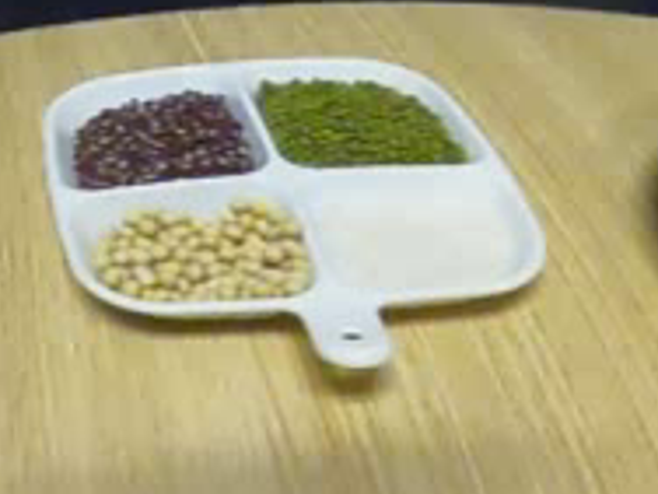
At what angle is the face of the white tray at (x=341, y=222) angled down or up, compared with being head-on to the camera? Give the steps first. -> Normal (right, down, forward): x=-0.05, y=-0.77, z=-0.63
Result: 52 deg up
